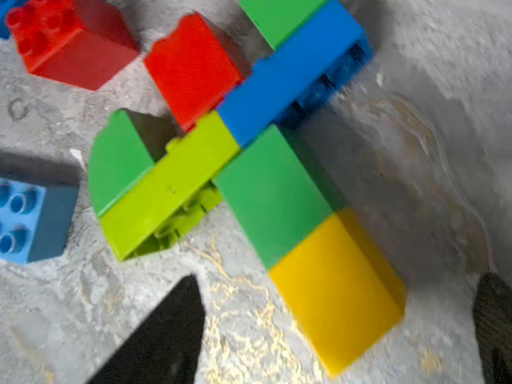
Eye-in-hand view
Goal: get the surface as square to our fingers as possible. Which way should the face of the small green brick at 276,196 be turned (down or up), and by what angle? turn it 41° down
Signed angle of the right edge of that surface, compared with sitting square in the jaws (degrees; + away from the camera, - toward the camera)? -11
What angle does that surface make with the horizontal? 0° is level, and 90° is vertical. 1°
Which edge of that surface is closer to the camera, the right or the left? the right edge
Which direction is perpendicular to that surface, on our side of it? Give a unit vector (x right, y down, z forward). (-0.39, 0.00, -0.92)
